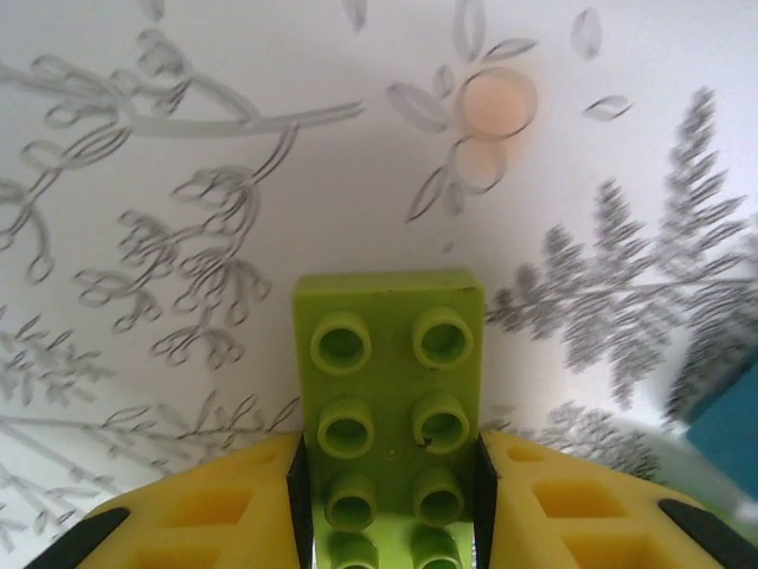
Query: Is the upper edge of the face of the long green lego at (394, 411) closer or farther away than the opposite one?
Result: Closer
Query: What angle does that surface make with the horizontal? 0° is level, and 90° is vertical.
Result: 3°
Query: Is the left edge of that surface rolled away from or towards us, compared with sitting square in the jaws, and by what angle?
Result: Towards us by 2°
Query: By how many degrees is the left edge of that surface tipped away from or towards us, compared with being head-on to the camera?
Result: Towards us by 4°
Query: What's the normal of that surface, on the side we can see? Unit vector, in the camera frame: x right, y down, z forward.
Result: (0.02, 0.29, -0.96)
